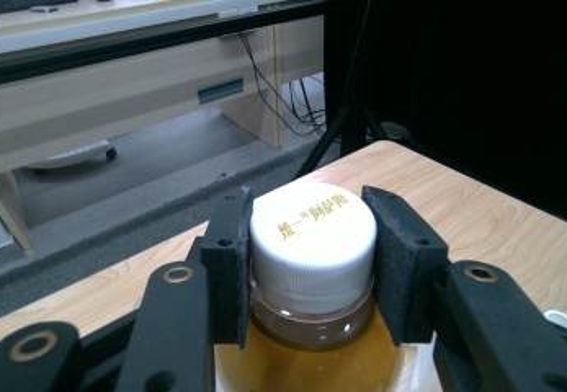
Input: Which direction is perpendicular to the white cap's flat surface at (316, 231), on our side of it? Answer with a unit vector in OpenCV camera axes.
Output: x=0.00, y=-0.81, z=-0.58
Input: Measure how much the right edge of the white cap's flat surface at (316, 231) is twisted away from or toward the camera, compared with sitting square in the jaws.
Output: toward the camera by 1 degree
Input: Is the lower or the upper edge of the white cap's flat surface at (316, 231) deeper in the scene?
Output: the upper edge
